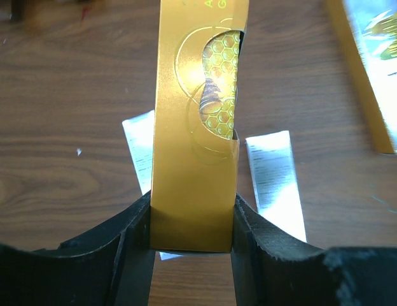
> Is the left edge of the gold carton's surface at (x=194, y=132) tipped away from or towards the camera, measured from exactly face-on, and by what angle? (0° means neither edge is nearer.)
2 degrees away from the camera
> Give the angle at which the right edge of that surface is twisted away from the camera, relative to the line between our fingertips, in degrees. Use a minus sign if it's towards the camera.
0
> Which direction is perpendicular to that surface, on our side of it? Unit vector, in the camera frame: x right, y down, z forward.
(-0.02, 0.02, -1.00)
